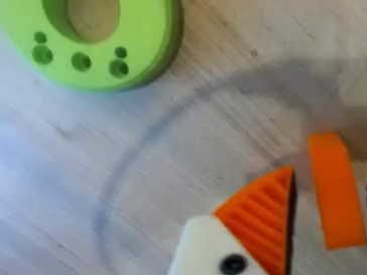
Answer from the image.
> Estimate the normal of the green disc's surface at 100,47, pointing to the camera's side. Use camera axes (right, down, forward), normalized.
x=-0.26, y=0.17, z=-0.95
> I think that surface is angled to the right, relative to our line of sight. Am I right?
no
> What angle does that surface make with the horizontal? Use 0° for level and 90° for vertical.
0 degrees
